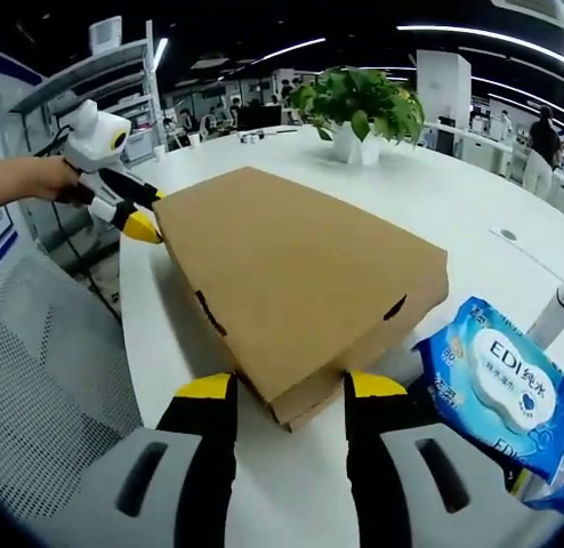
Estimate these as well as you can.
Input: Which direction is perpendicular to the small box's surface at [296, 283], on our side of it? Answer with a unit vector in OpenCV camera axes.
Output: x=-0.10, y=-0.74, z=-0.66
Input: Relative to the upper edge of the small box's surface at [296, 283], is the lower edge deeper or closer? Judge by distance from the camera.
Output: Closer.
